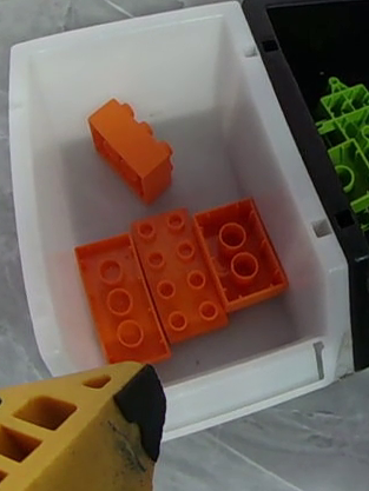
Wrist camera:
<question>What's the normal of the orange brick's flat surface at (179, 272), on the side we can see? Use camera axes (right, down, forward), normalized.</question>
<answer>(-0.06, -0.29, -0.95)</answer>
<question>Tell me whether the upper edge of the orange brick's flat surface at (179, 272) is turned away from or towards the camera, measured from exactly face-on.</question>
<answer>Away.</answer>
